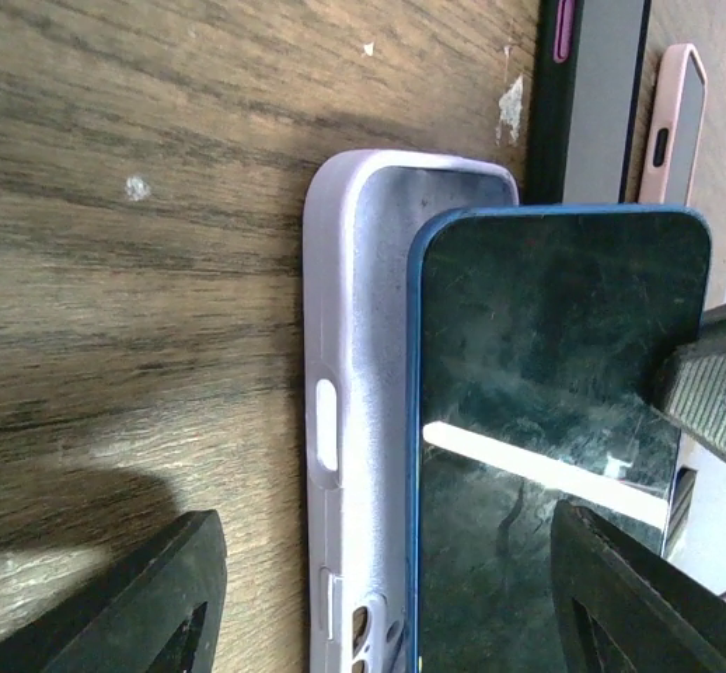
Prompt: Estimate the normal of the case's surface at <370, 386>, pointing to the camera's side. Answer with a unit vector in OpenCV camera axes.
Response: (0.81, 0.15, -0.57)

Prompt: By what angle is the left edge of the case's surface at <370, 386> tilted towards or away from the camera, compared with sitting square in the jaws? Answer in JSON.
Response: {"direction": "towards", "degrees": 56}

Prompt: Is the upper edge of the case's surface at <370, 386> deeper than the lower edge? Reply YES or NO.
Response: NO

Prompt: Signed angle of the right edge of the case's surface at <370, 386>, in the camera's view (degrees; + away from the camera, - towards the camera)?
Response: 56

